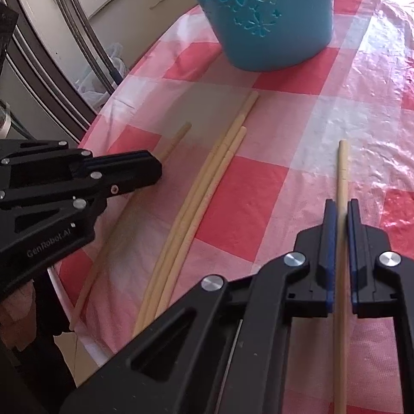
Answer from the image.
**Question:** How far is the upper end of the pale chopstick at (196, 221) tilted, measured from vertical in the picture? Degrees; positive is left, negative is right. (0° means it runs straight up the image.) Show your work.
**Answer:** Ends: upper (245, 127); lower (158, 318)
Result: -25

